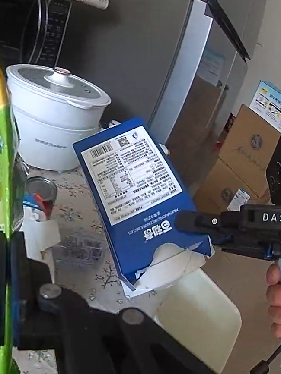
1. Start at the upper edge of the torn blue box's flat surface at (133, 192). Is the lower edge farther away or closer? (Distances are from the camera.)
Closer.
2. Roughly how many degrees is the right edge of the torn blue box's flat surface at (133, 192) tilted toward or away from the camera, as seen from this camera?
Toward the camera by 4°.
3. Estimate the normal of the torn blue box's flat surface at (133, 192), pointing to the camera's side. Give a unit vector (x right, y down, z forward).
(-0.04, -0.40, -0.91)
